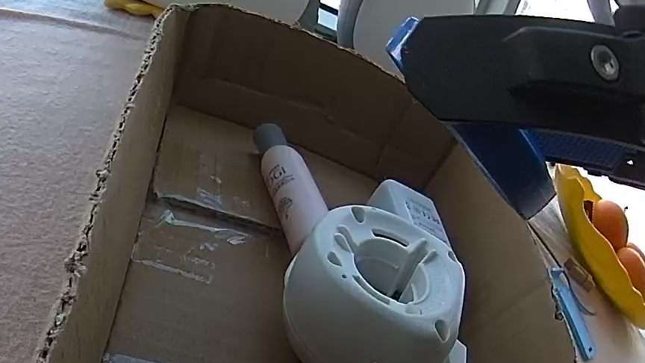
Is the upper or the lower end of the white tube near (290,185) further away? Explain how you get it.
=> Ends: upper (265,123); lower (311,248)
Axis, lower to upper (right, down, forward): [-0.28, -0.69, 0.67]
Result: Upper
